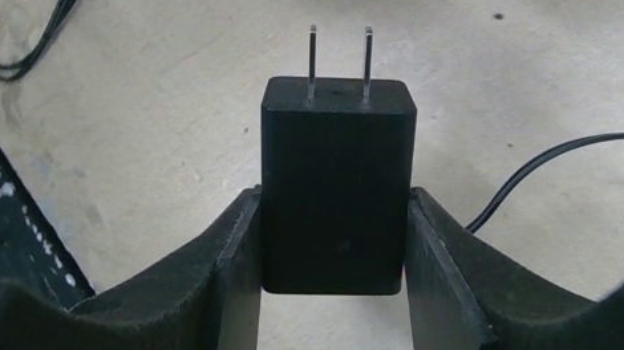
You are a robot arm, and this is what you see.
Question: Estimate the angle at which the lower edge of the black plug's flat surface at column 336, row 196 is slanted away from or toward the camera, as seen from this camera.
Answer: Away by 24 degrees

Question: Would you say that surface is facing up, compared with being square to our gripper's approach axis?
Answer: Yes

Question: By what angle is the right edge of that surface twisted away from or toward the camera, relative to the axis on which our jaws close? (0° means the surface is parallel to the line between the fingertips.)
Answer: Away by 2 degrees

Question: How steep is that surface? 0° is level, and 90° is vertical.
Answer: 32 degrees

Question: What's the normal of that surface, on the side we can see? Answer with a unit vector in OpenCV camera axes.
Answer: x=-0.02, y=0.37, z=-0.93

